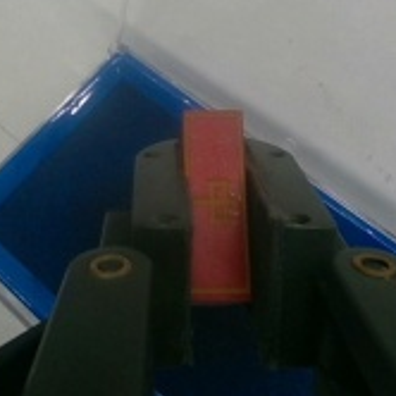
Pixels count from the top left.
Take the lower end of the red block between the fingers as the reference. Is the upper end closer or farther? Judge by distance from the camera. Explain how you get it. Ends: upper [207, 109]; lower [225, 303]
Axis, lower to upper (right, down, forward): [-0.07, -0.96, 0.28]
Result: Farther.
